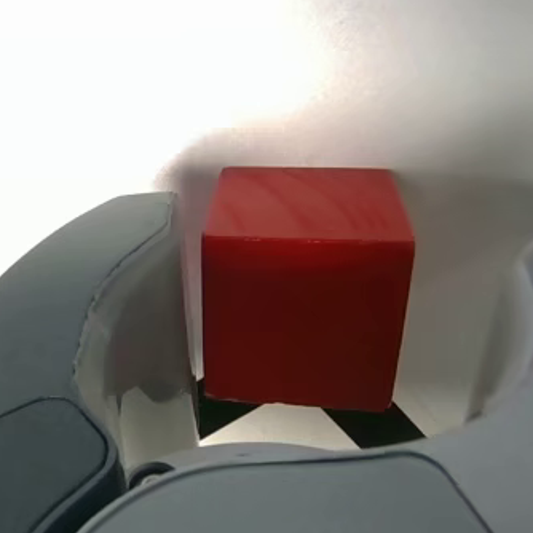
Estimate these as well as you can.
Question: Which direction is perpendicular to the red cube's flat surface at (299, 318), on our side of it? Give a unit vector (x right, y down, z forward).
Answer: [-0.08, 0.38, -0.92]

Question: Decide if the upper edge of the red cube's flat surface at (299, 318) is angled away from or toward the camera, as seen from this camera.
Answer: toward

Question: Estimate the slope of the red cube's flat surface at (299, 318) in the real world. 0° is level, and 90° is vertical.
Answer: 7 degrees

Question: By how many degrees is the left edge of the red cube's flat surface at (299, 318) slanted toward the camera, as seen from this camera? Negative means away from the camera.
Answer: -2

